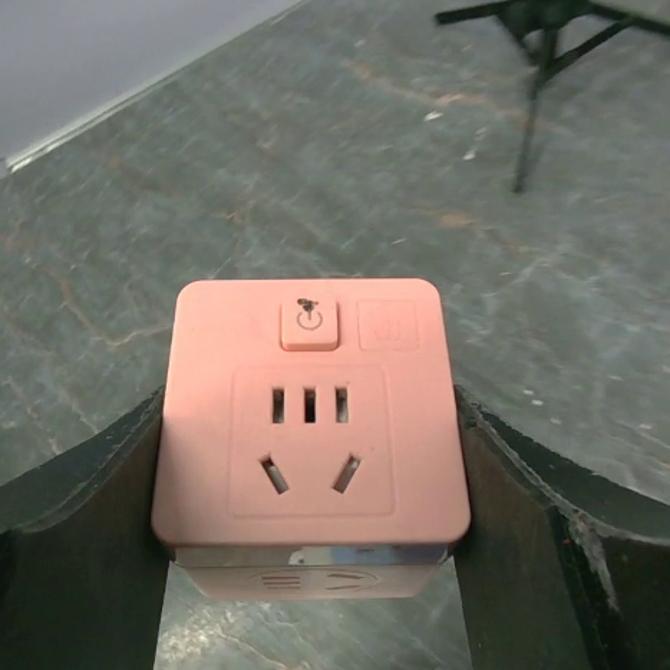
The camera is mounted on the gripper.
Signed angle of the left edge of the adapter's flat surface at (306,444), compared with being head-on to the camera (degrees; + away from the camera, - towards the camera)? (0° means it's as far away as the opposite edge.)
0
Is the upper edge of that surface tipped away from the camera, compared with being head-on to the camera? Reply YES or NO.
YES
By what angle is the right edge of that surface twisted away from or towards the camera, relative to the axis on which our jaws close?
1 degree away from the camera
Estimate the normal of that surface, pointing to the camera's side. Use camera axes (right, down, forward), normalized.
[0.04, -0.40, -0.92]
